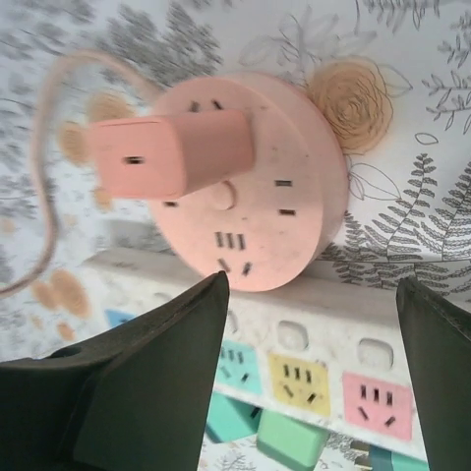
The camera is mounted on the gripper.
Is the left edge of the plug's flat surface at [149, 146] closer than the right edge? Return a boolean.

False

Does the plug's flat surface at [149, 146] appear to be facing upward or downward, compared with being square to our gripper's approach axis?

Upward

